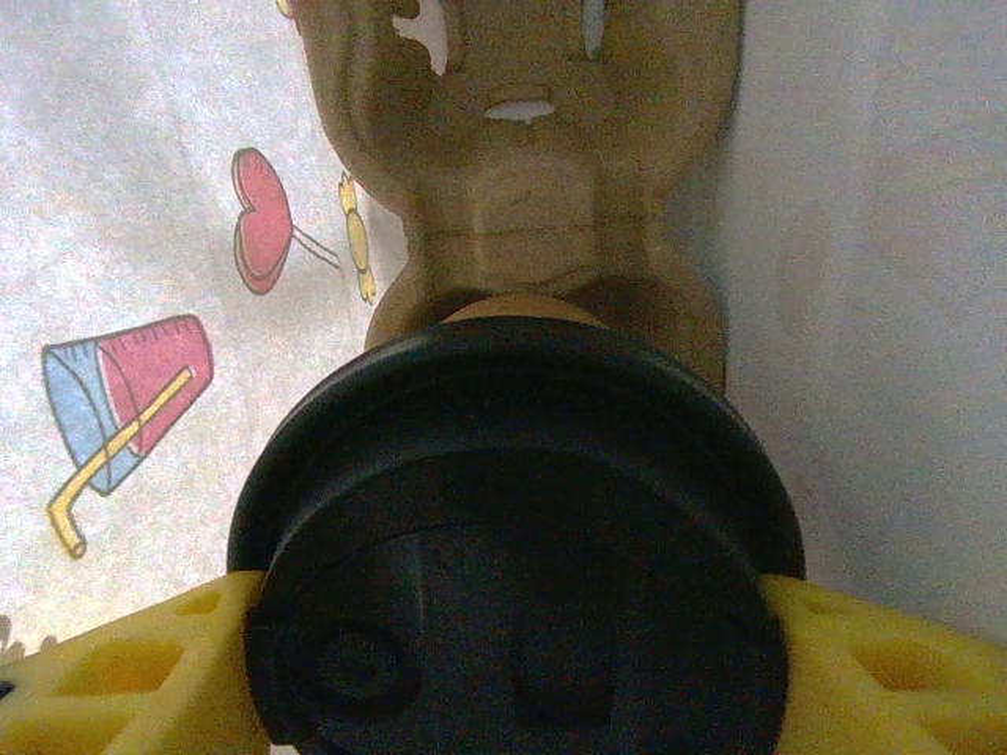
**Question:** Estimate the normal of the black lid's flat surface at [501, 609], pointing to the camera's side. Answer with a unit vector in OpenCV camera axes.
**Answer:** x=-0.03, y=0.31, z=-0.95

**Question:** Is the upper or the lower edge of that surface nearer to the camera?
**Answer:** The upper edge.

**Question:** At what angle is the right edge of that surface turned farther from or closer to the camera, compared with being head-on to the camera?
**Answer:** 3 degrees closer to the camera.

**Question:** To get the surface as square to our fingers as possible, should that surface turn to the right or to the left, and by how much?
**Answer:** Turn it 1 degree to the right.

